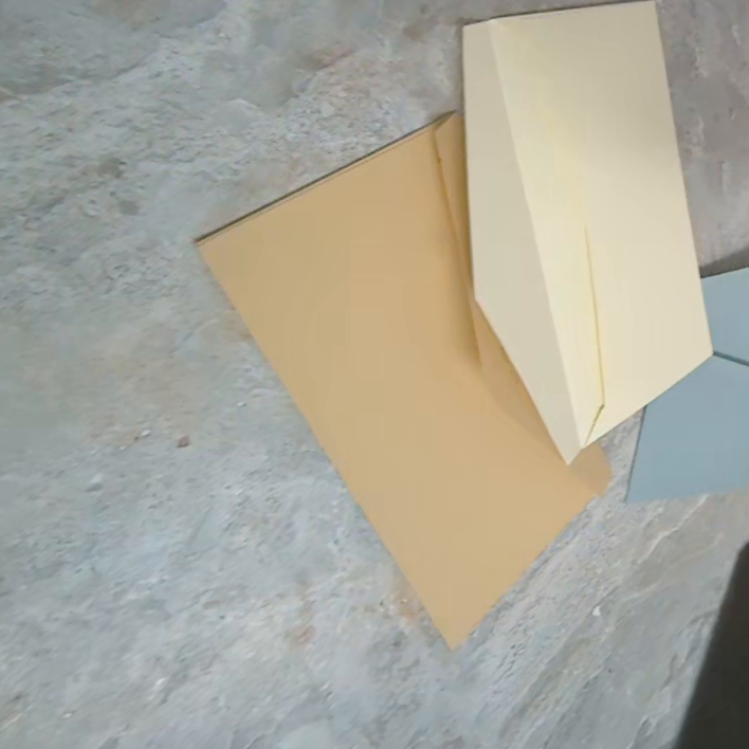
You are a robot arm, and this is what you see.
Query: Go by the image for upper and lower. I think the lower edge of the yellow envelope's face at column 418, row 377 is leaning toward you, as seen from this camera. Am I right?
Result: Nope
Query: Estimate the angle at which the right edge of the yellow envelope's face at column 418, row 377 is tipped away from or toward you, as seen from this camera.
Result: 29 deg away
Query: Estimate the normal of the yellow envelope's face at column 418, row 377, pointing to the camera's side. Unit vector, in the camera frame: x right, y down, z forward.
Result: [0.43, 0.24, -0.87]
